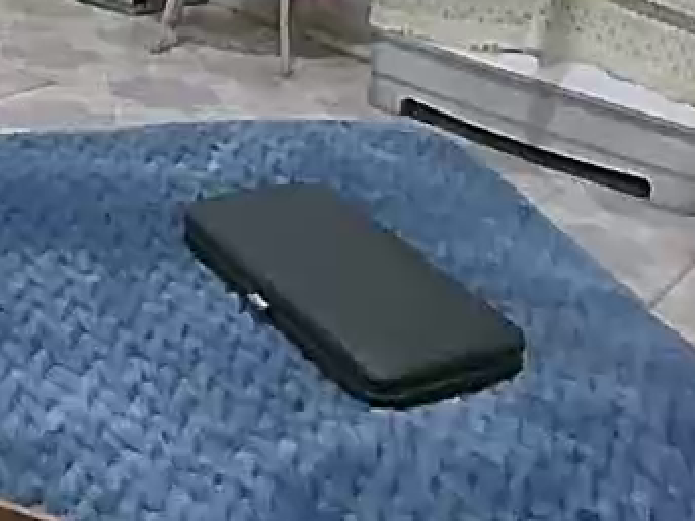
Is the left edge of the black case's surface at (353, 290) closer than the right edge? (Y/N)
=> Y
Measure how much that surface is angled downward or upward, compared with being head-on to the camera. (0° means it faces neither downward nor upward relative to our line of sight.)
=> up by 60 deg
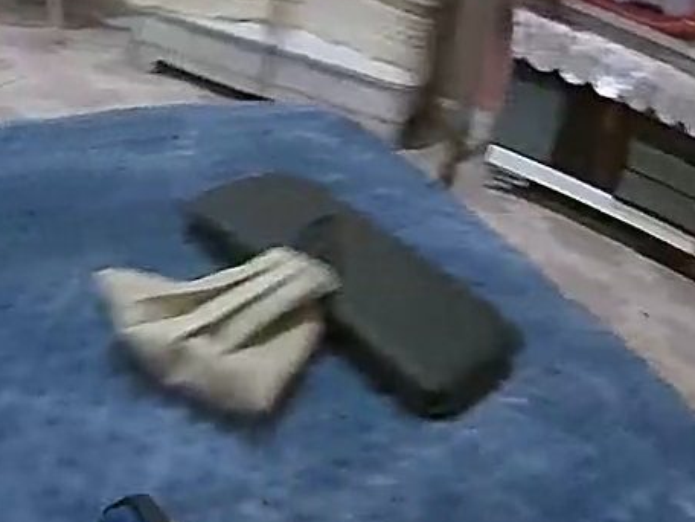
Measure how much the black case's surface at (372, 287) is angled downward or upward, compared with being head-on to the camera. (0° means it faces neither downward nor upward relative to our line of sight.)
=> up by 58 deg
